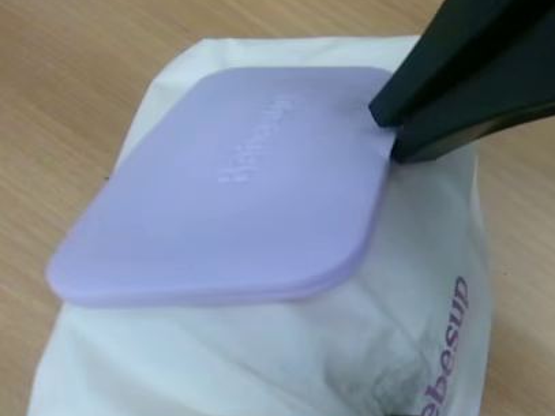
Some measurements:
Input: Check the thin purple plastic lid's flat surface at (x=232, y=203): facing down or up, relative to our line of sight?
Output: Up
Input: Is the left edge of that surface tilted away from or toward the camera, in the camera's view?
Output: Away
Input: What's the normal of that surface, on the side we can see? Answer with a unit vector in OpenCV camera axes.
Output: [-0.27, -0.78, -0.57]
